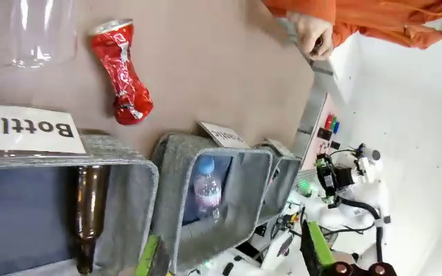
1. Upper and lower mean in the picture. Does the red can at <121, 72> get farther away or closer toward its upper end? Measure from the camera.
closer
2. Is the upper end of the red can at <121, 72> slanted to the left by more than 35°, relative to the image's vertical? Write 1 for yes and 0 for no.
0
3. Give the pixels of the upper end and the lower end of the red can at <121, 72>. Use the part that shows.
<105, 22> and <139, 122>
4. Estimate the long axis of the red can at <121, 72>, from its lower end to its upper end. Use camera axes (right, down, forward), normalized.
x=-0.11, y=-0.77, z=-0.63
